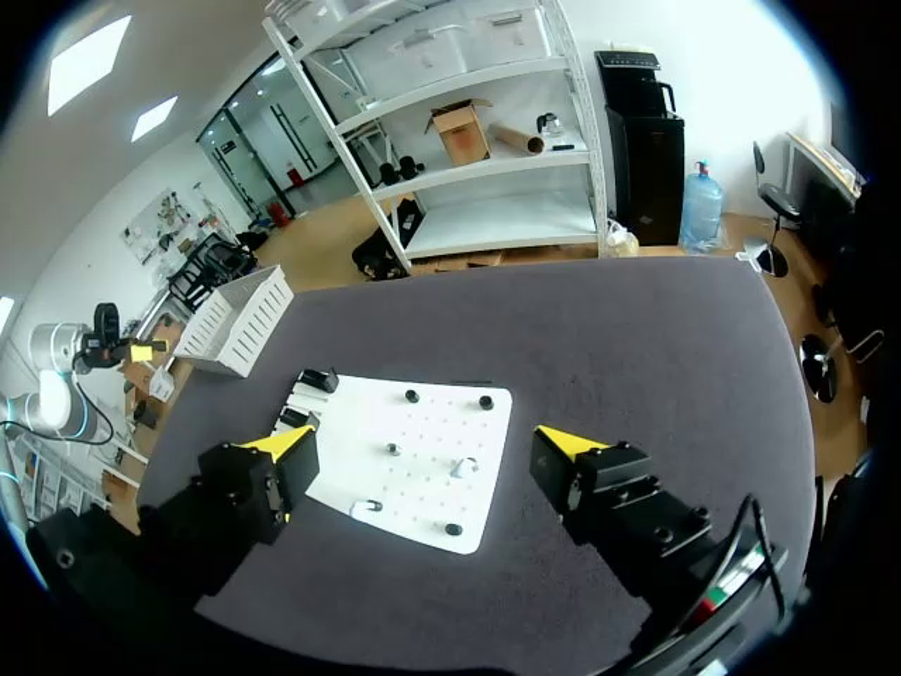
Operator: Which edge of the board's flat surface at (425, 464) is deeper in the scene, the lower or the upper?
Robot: the upper edge
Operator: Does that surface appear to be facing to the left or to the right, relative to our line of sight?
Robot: to the left
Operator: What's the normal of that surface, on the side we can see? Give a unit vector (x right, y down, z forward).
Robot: x=-0.31, y=-0.60, z=-0.74
